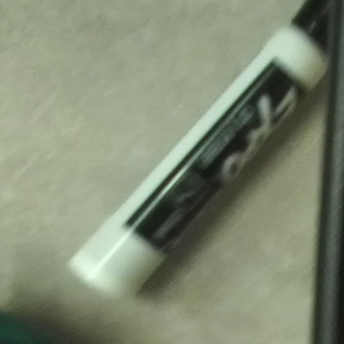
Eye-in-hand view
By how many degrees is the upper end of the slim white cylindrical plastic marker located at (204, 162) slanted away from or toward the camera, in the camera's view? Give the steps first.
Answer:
Ends: upper (314, 40); lower (91, 286)
Axis, lower to upper (right, down, forward): x=0.65, y=-0.75, z=-0.07
Result: 2 degrees toward
